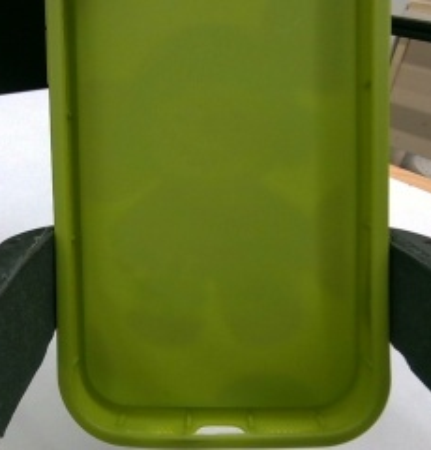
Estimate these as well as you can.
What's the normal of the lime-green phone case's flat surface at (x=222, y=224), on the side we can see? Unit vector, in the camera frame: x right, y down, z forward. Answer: x=0.06, y=0.02, z=-1.00
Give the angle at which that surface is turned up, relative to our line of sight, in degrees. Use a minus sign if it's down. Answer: -1
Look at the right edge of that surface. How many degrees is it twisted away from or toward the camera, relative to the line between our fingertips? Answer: 2 deg toward
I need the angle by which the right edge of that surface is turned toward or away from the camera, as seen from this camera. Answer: 4 deg away
